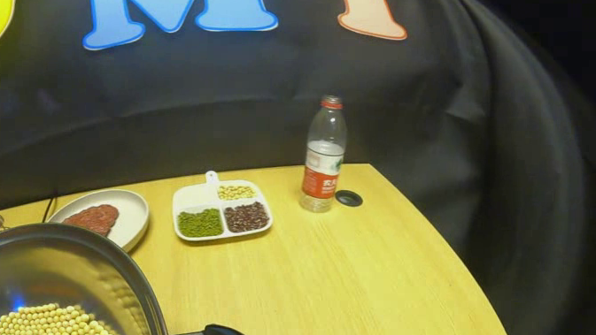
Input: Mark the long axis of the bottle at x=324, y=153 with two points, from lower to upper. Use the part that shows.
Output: x=313, y=211 and x=331, y=95
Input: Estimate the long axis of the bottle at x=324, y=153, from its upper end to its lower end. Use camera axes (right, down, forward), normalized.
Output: [-0.14, 0.95, 0.27]
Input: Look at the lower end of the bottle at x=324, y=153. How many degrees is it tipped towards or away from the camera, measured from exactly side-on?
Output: Away by 12 degrees.
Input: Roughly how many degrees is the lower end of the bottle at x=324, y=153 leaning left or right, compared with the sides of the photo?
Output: Left by 9 degrees.
